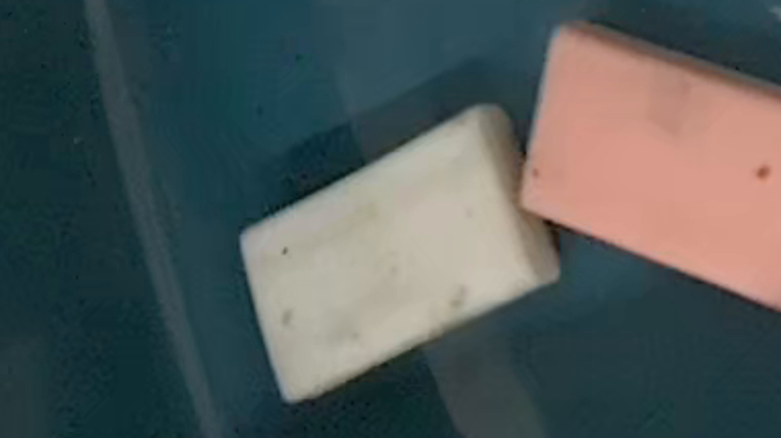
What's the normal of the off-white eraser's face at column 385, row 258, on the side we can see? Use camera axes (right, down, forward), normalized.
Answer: [-0.54, 0.18, -0.82]
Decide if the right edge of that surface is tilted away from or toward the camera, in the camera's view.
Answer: toward
